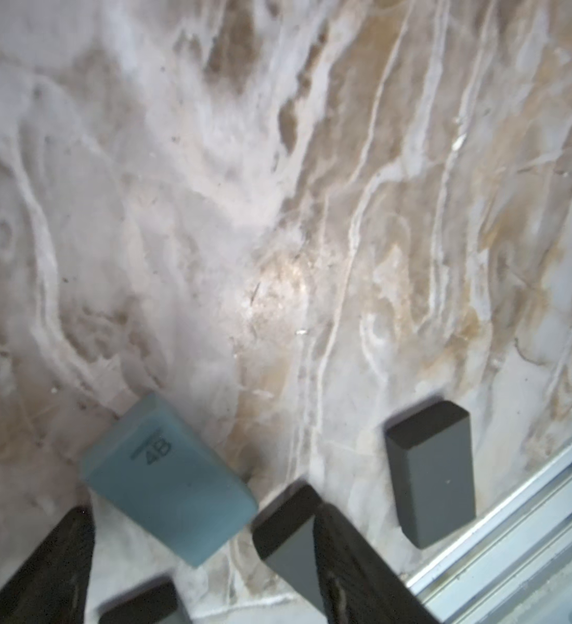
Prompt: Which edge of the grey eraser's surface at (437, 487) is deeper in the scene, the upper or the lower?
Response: the lower edge

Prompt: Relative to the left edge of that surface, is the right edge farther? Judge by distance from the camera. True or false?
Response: true

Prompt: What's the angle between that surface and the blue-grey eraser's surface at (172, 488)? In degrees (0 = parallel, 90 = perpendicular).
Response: 1 degree

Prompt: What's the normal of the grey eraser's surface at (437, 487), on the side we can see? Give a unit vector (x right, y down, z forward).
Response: [0.43, 0.27, -0.86]

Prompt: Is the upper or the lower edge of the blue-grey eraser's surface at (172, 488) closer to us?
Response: the upper edge

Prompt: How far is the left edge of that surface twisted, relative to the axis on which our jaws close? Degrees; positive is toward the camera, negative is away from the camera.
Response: 14

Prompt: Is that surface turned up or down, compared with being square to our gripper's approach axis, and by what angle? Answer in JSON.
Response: {"direction": "up", "degrees": 9}

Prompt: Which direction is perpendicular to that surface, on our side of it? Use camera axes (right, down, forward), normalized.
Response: [0.45, 0.27, -0.85]

